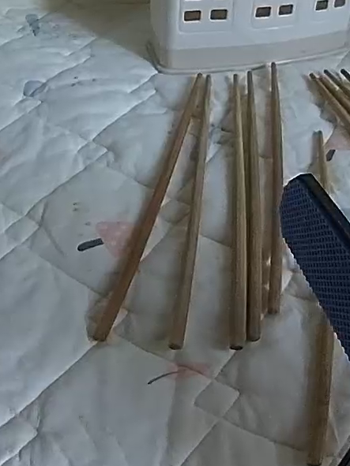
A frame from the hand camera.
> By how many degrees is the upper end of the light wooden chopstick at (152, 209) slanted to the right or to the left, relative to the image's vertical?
21° right.
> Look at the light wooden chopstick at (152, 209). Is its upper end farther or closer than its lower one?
Farther.
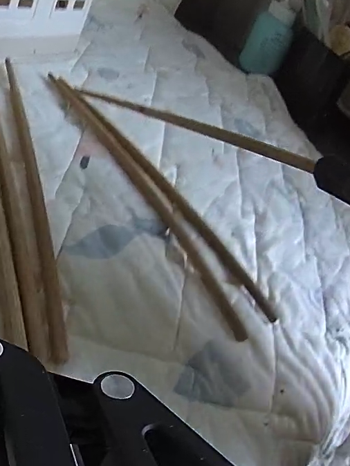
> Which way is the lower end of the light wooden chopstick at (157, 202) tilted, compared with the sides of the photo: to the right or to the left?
Right.
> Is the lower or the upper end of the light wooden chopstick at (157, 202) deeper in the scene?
Upper.
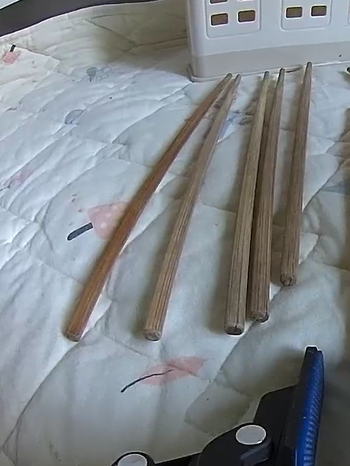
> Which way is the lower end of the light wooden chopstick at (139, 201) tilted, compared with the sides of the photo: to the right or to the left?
Left.
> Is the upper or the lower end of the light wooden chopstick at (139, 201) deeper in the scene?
Upper.
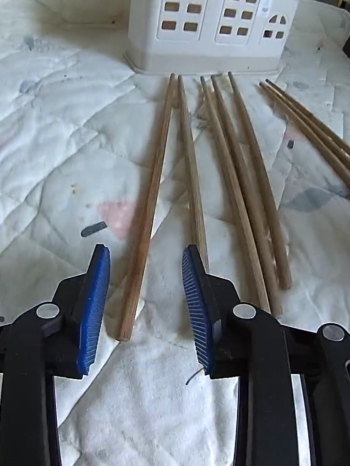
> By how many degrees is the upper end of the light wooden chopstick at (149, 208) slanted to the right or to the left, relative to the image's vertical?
11° right.
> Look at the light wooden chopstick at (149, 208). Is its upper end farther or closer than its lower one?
Farther.
